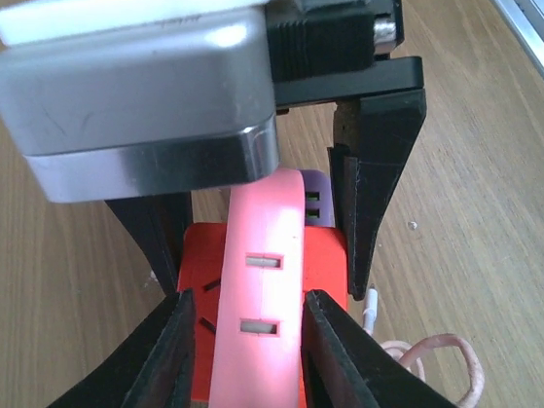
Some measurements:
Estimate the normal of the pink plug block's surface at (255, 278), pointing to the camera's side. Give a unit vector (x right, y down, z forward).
(0.03, -0.29, -0.96)
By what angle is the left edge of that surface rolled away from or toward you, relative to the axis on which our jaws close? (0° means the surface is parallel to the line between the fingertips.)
away from me by 2°
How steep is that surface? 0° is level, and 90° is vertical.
9°
